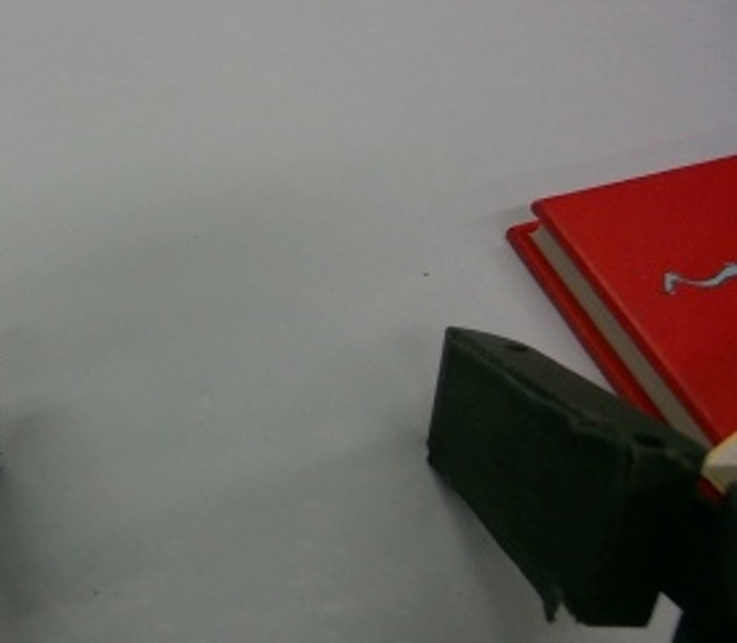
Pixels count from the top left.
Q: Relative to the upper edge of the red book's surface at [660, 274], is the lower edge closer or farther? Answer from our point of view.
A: Closer.
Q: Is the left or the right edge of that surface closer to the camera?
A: The left edge.
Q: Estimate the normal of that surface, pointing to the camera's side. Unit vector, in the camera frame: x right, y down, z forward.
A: [0.24, -0.50, -0.83]
